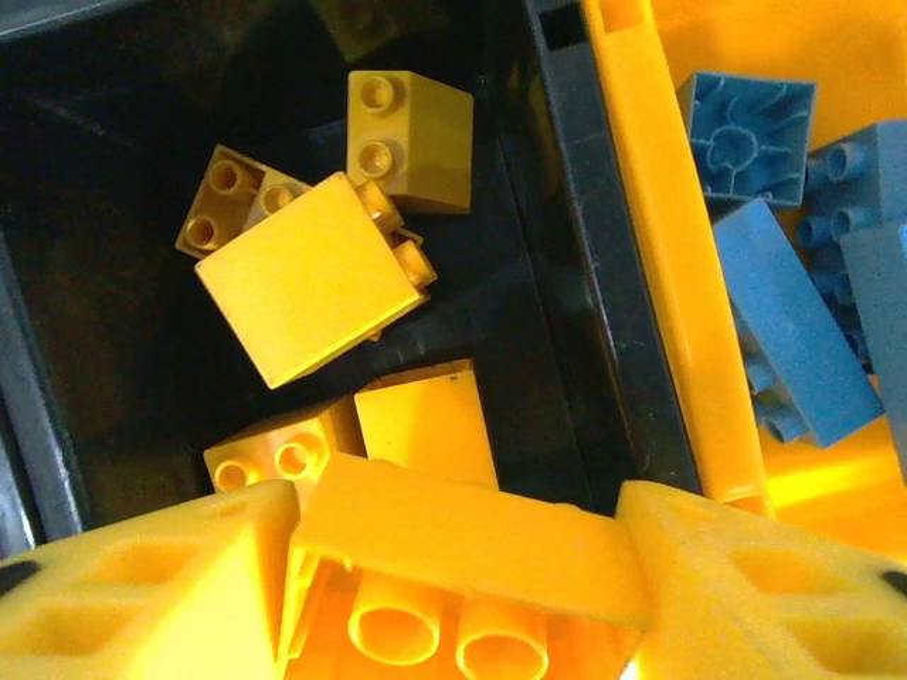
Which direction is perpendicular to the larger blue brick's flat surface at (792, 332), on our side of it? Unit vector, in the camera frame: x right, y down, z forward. [-0.07, 0.07, -1.00]
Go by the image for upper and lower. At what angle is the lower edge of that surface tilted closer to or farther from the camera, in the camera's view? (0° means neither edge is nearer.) 4° farther from the camera
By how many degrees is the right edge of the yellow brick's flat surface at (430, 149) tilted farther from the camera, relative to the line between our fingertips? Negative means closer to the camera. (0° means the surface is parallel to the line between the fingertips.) 45
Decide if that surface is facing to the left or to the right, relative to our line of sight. to the right
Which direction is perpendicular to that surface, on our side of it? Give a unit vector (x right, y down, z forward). [0.70, 0.06, -0.72]
